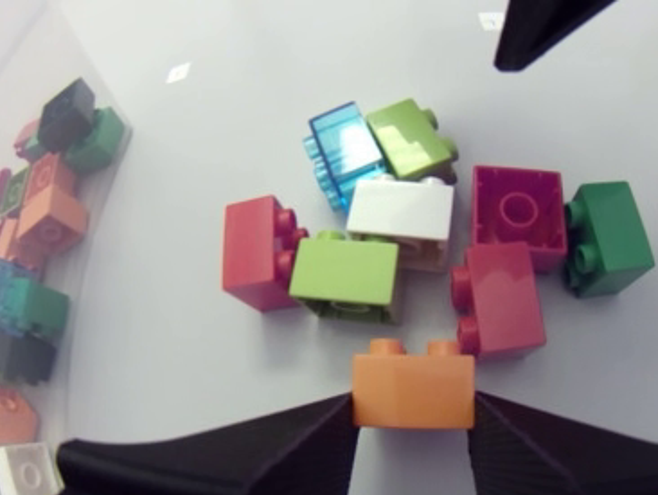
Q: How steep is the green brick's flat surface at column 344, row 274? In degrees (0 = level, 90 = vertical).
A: 1°.
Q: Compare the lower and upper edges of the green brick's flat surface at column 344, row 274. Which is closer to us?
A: Lower.
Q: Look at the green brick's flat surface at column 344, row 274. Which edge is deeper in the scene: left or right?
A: Left.
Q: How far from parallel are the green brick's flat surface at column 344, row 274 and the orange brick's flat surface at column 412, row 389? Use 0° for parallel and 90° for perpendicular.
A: 5°.
